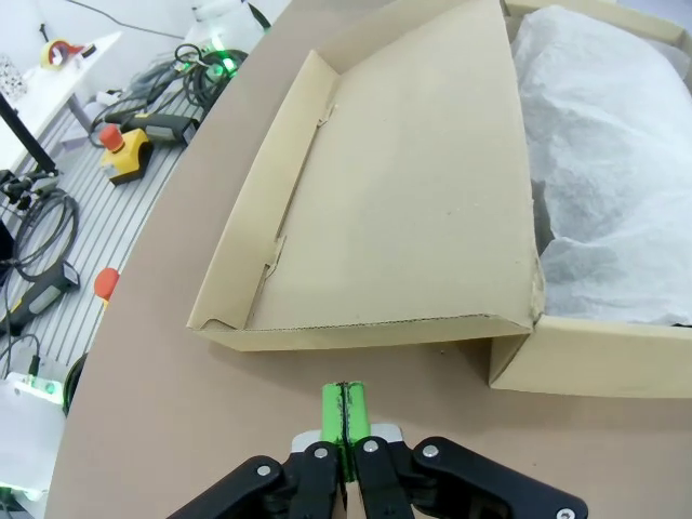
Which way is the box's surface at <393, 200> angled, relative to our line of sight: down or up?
Up
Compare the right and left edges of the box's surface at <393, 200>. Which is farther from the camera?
Left
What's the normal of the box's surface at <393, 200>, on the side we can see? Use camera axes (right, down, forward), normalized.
[-0.70, -0.45, -0.55]
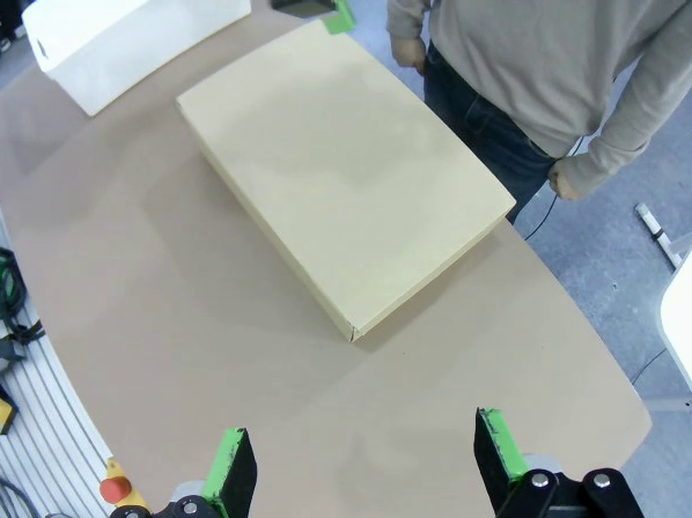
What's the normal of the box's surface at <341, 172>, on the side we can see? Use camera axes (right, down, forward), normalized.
[0.01, -0.27, -0.96]
